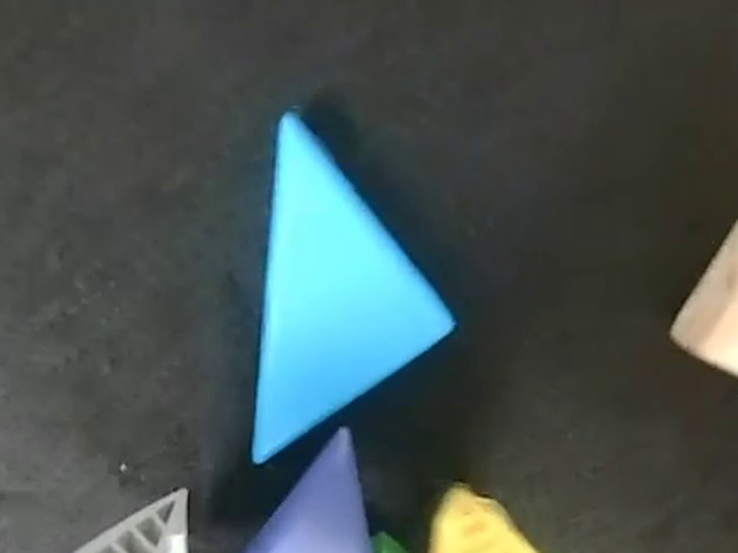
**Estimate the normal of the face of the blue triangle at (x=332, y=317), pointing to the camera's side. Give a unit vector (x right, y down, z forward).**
x=0.02, y=0.28, z=-0.96

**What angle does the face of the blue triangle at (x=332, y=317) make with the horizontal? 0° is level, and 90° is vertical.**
2°.

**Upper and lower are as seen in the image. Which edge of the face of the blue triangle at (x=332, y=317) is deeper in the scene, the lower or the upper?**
Lower.

